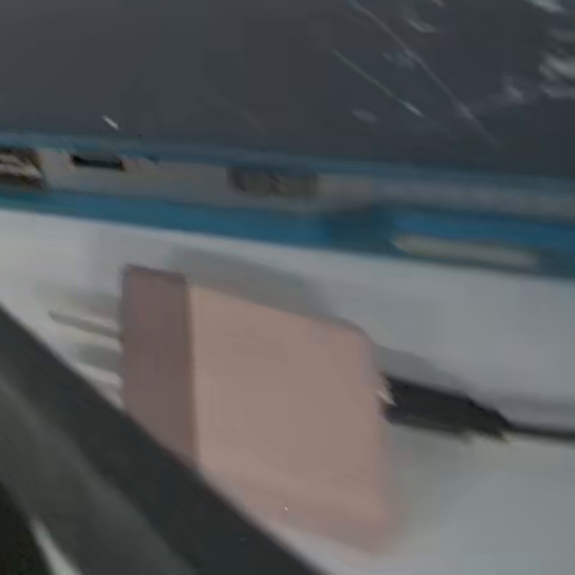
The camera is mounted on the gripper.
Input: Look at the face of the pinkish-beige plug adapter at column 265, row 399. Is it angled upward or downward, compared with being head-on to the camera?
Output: Up.
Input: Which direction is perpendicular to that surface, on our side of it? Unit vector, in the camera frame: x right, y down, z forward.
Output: x=0.13, y=-0.38, z=-0.92
